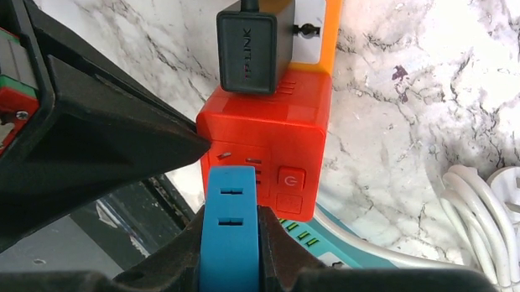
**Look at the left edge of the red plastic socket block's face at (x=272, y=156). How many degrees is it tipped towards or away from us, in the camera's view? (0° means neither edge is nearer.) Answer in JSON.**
{"direction": "away", "degrees": 13}

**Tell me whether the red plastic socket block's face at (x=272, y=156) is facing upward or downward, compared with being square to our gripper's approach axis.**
up

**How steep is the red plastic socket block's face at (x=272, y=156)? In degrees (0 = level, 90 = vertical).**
1 deg

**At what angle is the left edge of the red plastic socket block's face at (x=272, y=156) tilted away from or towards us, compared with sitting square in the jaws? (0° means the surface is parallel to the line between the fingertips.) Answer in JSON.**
{"direction": "away", "degrees": 14}

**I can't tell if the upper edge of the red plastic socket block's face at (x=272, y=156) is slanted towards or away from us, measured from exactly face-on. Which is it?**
towards

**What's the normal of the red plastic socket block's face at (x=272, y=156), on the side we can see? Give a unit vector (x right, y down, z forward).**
x=-0.22, y=0.53, z=-0.82

